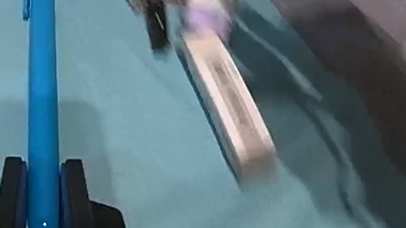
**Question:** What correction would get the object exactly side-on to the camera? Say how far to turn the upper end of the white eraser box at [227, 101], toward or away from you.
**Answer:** Turn it 22 deg toward me.

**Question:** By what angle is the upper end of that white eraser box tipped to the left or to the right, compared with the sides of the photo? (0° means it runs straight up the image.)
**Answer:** 27 deg left.

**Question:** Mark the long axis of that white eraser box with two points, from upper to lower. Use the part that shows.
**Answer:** [187, 28] and [264, 176]

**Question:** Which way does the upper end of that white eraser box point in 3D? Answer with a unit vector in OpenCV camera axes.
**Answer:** [-0.42, -0.84, 0.36]

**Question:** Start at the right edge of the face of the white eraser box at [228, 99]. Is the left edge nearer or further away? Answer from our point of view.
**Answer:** Nearer.

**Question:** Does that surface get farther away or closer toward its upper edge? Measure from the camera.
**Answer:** Farther away.

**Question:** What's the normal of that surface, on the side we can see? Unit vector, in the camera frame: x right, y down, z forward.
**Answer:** [0.17, -0.45, -0.88]

